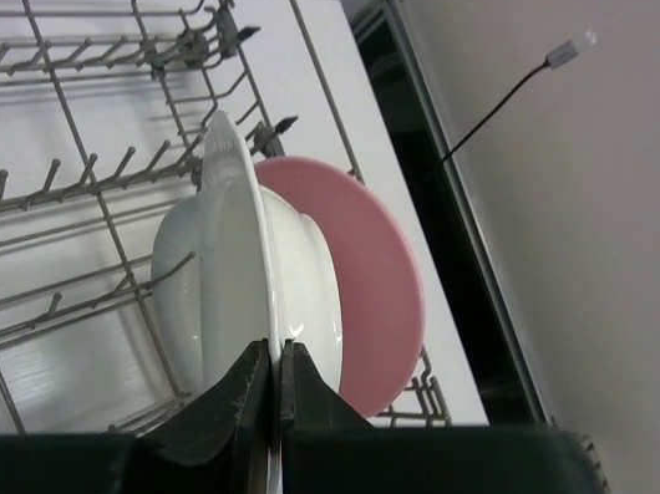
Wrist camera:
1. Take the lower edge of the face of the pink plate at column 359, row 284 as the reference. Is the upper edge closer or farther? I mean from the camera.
closer
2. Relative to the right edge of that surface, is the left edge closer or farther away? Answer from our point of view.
farther away
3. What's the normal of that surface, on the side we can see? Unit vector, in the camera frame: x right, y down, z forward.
(-0.52, 0.17, -0.84)
